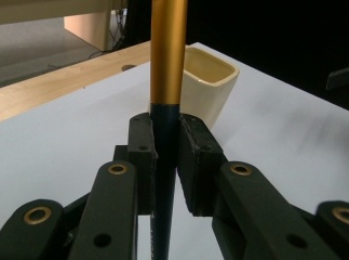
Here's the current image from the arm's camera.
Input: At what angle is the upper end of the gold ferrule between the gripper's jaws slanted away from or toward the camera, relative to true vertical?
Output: 19° away
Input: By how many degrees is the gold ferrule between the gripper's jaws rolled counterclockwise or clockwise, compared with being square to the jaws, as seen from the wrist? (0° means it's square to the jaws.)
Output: 0°
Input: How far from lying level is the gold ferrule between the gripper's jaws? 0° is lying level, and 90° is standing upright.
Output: 67°
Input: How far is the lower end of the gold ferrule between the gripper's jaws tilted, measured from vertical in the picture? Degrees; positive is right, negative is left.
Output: -3
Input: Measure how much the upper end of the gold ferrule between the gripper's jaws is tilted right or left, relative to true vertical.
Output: 13° left
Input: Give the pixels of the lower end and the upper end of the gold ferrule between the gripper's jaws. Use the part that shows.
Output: [166, 104] and [171, 0]
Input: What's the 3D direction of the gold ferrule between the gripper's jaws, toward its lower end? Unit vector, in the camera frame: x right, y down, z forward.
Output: x=-0.06, y=0.93, z=0.36
